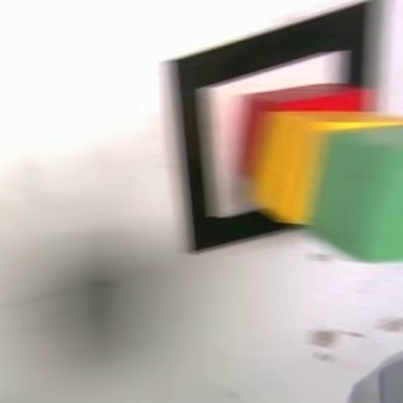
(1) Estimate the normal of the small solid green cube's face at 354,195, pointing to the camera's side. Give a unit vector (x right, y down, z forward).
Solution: [-0.93, 0.09, -0.37]
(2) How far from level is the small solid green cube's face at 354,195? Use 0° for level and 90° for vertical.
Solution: 87 degrees.
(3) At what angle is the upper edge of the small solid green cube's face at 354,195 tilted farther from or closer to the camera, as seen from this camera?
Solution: Closer by 8 degrees.
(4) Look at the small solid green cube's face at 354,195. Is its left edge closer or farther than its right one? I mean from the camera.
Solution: Farther.
